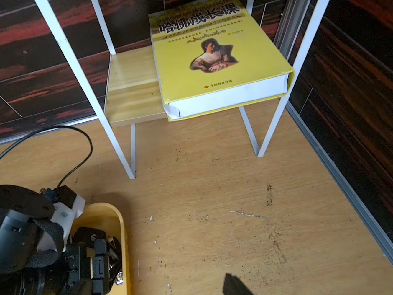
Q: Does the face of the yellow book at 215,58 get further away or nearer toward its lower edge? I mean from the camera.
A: Nearer
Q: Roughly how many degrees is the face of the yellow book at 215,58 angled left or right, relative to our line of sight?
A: 0 deg
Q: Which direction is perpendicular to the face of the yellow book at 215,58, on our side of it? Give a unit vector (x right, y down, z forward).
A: (-0.02, -0.61, -0.79)
